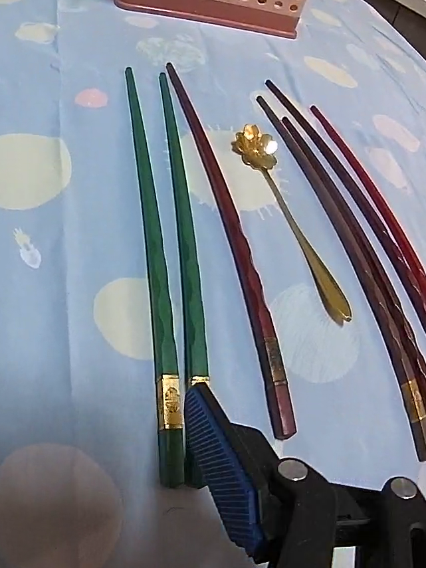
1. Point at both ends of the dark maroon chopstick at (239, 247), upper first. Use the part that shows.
(167, 63) and (286, 438)
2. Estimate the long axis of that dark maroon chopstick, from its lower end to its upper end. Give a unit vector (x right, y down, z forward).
[-0.22, -0.87, 0.44]
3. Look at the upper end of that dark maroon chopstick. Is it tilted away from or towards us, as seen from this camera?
away
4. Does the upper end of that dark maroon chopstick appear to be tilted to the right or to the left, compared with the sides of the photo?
left
